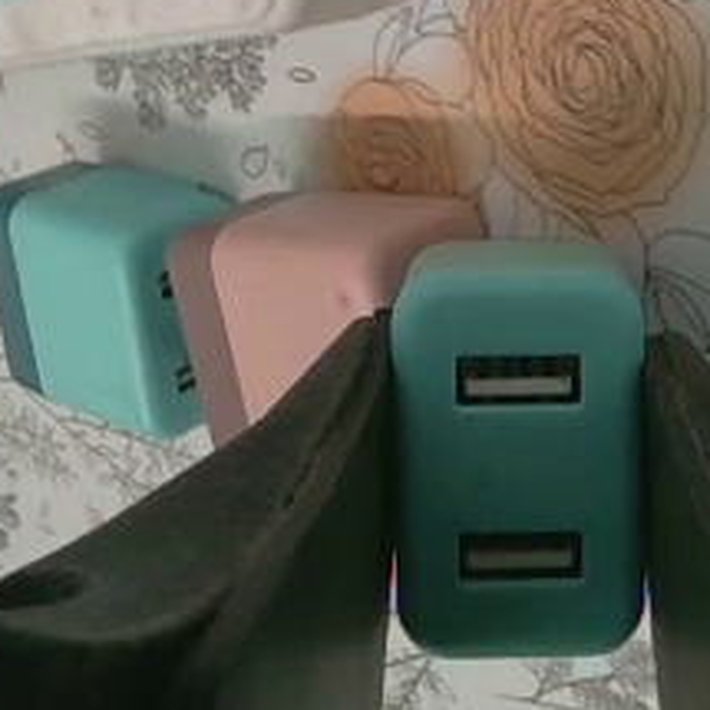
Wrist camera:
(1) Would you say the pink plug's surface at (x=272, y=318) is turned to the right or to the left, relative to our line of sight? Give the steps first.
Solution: Normal (right, down, forward): x=-0.74, y=0.33, z=-0.58
Result: left
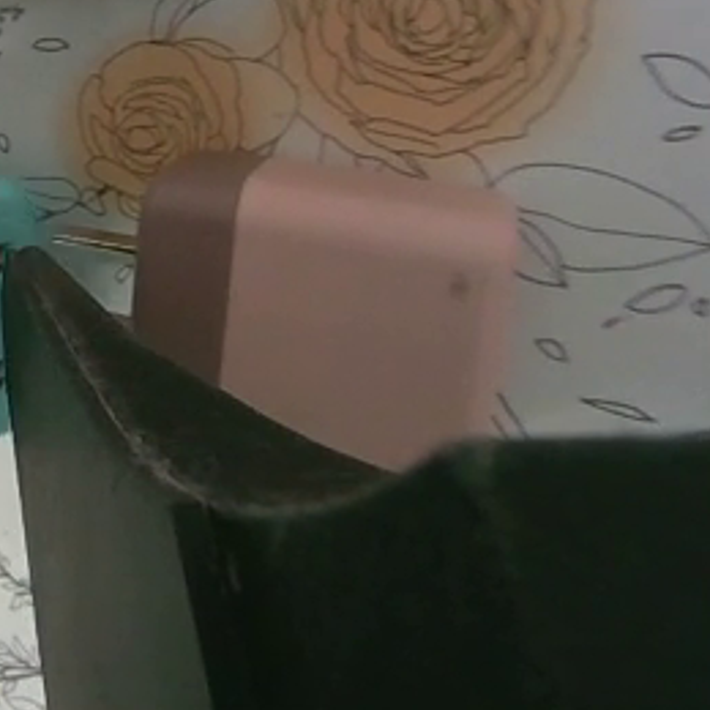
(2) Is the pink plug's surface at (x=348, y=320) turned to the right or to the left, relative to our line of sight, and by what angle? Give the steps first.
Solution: Normal (right, down, forward): x=-0.11, y=0.31, z=-0.95
Result: 7° left
